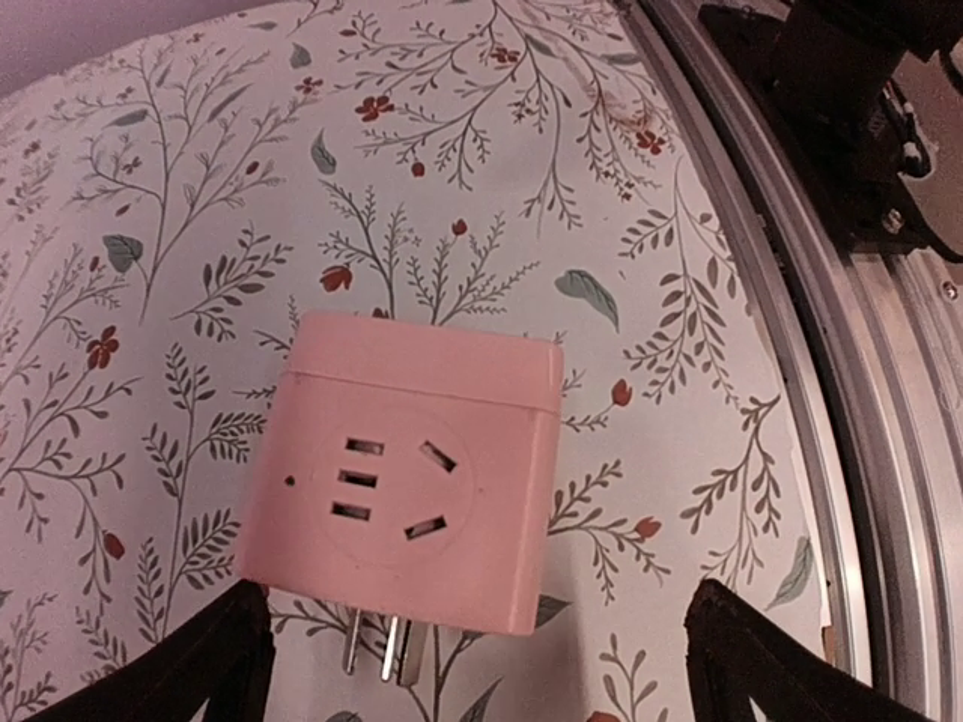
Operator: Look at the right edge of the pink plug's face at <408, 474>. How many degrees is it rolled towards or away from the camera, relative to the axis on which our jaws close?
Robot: 0 deg
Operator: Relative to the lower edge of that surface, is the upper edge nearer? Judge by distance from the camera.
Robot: No
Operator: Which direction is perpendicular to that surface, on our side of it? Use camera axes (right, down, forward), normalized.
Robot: (0.00, -0.41, -0.91)
